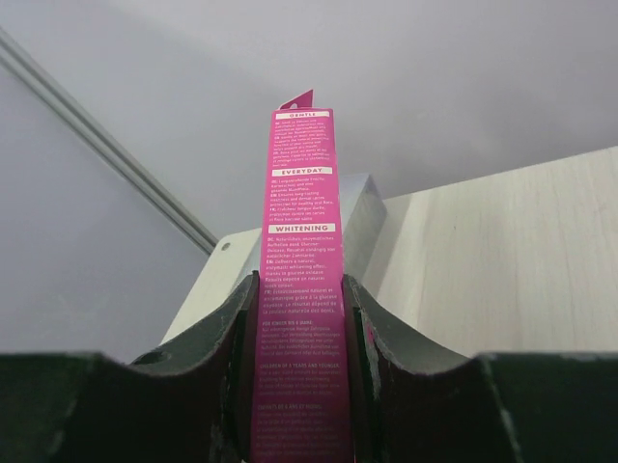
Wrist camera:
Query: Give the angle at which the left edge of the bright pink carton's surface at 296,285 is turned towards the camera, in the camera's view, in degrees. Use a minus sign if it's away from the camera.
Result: -6
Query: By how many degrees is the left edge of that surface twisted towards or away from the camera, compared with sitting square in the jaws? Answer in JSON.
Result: {"direction": "away", "degrees": 5}
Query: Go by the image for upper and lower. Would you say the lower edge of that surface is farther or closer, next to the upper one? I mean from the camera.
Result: closer
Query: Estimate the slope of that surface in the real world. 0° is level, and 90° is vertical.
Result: 33 deg
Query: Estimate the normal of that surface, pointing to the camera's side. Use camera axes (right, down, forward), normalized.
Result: (-0.08, -0.52, -0.85)
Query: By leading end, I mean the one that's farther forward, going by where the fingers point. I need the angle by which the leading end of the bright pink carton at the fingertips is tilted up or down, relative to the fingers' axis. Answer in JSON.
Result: {"direction": "up", "degrees": 9}
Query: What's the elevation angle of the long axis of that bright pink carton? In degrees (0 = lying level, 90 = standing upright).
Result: 16 deg
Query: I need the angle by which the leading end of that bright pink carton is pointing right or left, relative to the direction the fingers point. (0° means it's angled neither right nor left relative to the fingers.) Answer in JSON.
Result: {"direction": "right", "degrees": 1}
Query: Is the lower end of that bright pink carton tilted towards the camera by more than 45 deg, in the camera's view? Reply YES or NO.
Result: NO
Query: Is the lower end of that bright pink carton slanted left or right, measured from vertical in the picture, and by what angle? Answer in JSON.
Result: {"direction": "left", "degrees": 1}
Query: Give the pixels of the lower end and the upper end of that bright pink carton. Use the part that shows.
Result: 296,462 and 303,92
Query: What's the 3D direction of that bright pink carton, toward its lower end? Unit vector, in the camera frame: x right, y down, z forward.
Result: (0.00, 0.85, -0.52)
